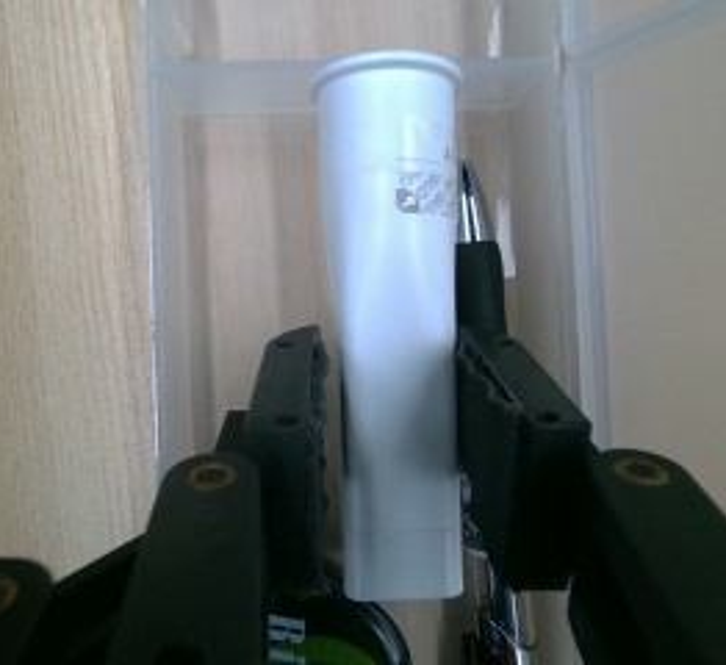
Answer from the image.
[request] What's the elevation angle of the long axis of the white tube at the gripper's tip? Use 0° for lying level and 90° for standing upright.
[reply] 7°
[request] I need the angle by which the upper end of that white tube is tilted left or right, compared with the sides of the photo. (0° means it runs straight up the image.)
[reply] 3° left
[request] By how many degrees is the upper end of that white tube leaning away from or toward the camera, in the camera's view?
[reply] 7° toward the camera
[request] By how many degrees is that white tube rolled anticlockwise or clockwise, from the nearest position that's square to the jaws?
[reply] 4° anticlockwise
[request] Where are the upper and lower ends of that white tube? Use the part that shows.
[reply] (x=387, y=52) and (x=412, y=599)
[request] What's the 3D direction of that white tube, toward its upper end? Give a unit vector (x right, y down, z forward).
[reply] (-0.05, -0.99, -0.11)
